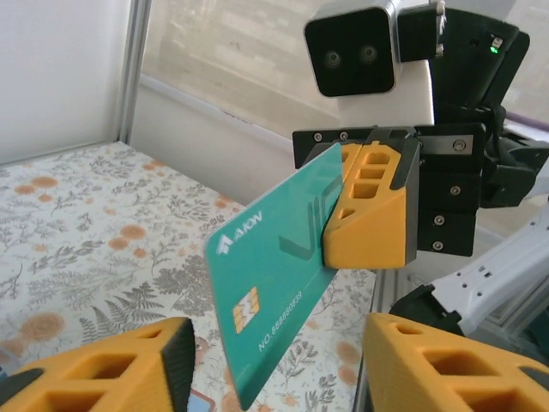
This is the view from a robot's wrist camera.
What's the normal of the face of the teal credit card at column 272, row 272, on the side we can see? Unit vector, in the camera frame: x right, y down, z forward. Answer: [0.87, 0.05, -0.49]
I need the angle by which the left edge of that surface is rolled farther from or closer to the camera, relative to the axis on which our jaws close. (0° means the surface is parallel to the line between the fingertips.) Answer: 61 degrees closer
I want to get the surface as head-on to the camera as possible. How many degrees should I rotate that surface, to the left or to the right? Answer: turn it 62 degrees left
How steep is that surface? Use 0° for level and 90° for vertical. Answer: 63 degrees
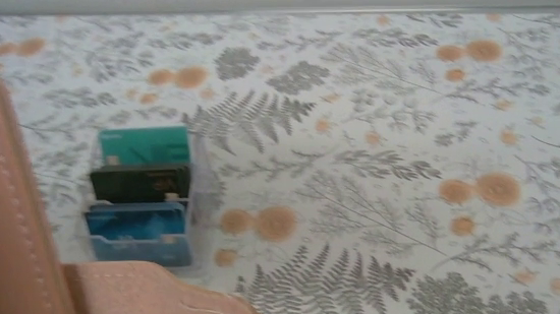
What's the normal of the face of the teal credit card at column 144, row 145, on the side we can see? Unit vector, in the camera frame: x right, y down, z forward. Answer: [-0.20, 0.02, -0.98]
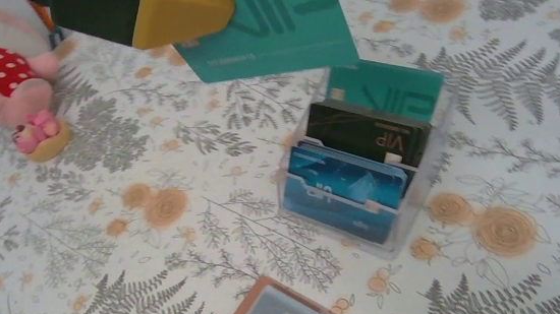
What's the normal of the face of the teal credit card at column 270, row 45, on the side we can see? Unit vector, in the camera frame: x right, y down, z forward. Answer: [-0.25, 0.82, -0.51]
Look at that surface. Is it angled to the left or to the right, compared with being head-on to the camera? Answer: left
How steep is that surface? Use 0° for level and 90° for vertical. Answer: 88 degrees
